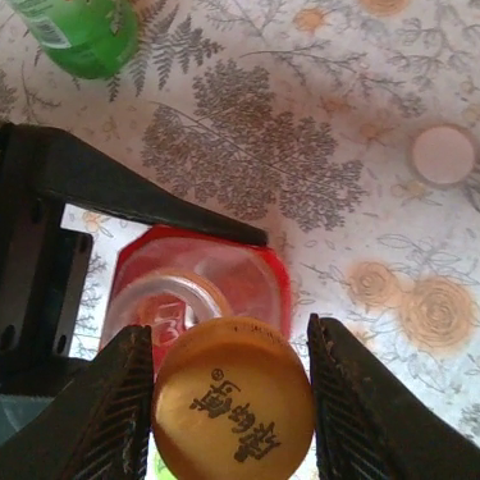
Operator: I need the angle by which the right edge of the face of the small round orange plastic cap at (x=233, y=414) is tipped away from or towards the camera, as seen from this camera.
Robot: 4° away
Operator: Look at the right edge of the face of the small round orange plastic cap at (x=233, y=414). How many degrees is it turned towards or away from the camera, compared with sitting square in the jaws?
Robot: 3° away
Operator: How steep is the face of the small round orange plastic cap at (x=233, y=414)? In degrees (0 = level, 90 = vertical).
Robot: 14°
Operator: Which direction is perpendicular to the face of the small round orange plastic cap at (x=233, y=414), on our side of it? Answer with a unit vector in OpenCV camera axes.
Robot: x=0.07, y=0.05, z=-1.00
